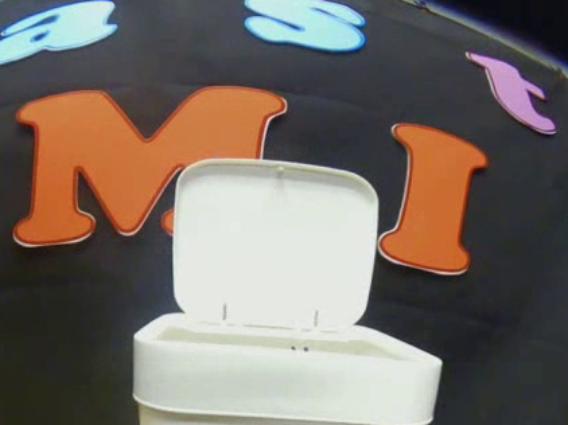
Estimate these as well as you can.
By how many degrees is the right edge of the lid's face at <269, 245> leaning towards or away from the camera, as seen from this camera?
4 degrees away
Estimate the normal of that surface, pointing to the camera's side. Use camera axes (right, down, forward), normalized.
x=0.11, y=-0.11, z=-0.99
